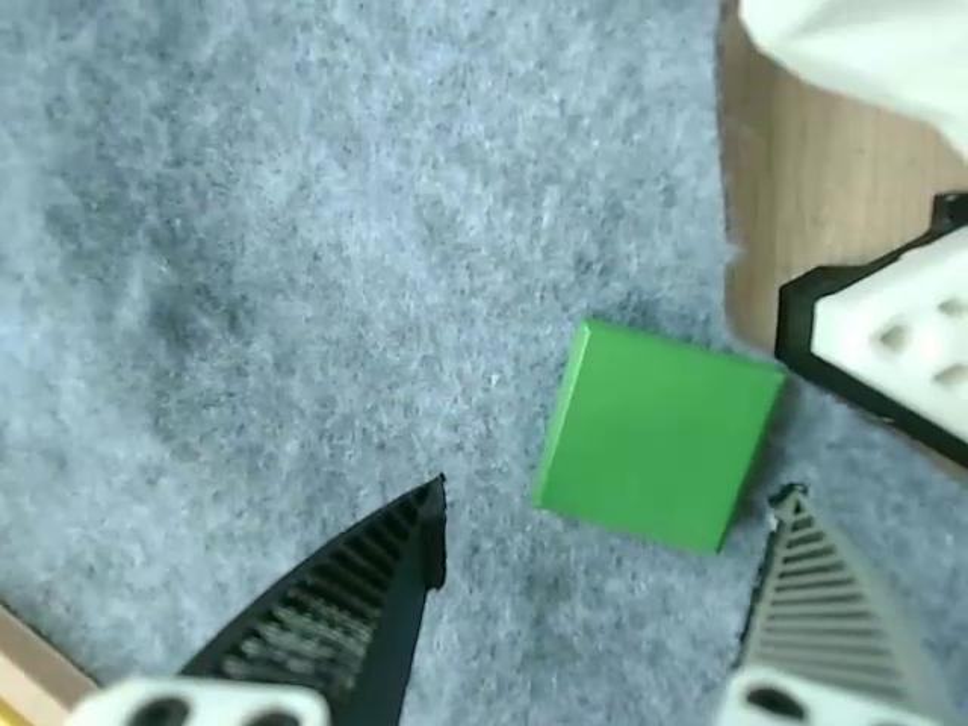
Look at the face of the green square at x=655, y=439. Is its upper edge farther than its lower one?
No

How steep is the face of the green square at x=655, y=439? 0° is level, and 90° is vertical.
3 degrees

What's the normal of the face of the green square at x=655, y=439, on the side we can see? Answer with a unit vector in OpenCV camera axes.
[-0.13, 0.24, -0.96]

